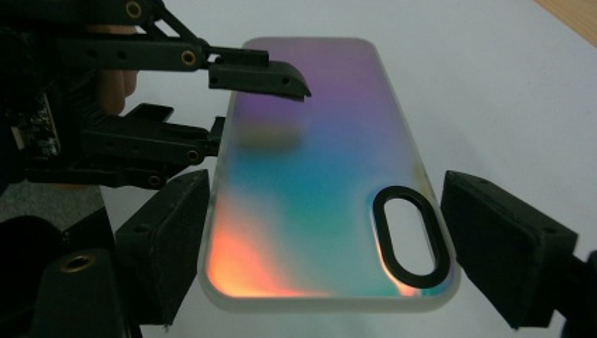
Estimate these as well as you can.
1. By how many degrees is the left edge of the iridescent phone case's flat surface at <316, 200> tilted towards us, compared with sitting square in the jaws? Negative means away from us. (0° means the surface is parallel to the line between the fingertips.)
0
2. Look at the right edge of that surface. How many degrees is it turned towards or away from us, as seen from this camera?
4 degrees away from us
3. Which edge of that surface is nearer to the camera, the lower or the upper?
the lower edge
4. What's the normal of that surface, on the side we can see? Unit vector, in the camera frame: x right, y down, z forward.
(0.01, -0.52, -0.85)
